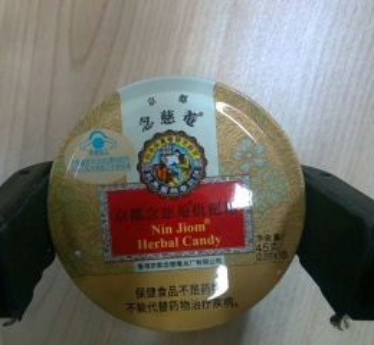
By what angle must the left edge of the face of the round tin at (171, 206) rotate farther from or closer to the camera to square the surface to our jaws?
Turn it closer to the camera by 3°
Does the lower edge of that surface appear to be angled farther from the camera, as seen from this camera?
Yes
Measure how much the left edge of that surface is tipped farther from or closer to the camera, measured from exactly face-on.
Closer to the camera by 3°
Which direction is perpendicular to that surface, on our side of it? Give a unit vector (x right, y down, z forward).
[0.09, 0.10, -0.99]
